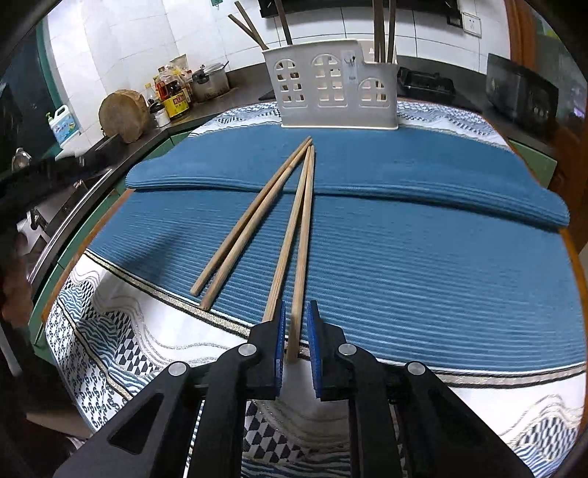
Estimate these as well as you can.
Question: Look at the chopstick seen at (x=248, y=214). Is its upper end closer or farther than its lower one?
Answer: farther

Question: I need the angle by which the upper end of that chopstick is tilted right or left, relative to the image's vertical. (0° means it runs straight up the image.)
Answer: right by 36 degrees

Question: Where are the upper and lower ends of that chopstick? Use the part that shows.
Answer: (x=310, y=137) and (x=193, y=295)

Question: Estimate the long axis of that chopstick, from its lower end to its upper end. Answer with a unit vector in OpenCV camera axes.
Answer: (0.43, -0.76, 0.49)

